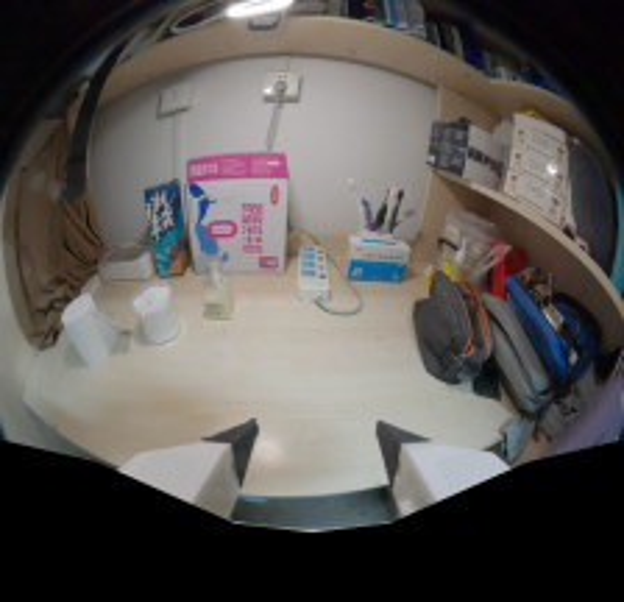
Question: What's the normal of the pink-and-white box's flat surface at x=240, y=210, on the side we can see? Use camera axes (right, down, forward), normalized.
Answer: (0.09, 0.60, -0.80)

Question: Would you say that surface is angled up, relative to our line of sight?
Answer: No

